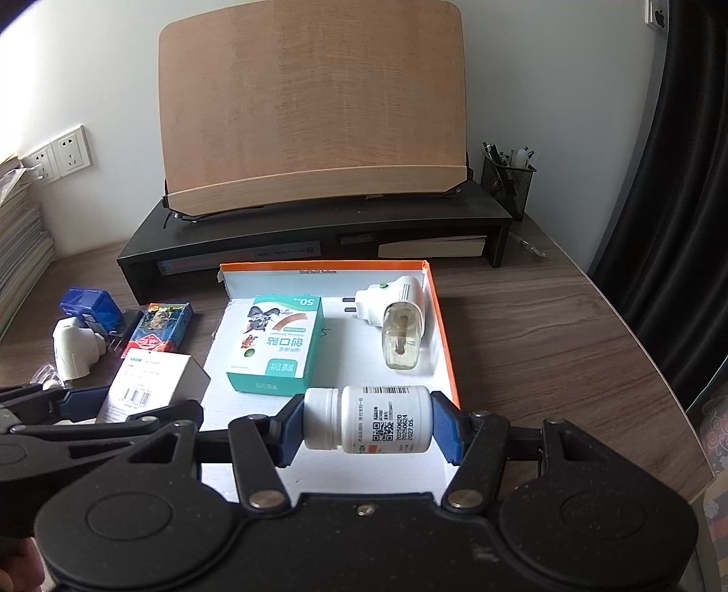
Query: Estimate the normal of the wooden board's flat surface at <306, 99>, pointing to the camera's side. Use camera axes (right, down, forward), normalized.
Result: [0.13, 0.42, -0.90]
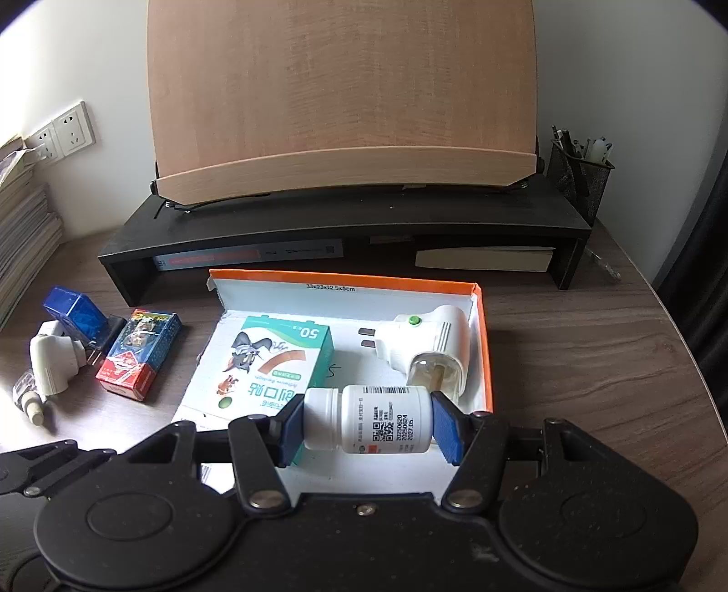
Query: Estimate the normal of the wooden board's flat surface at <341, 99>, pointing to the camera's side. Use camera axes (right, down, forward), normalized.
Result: [-0.02, 0.48, -0.88]
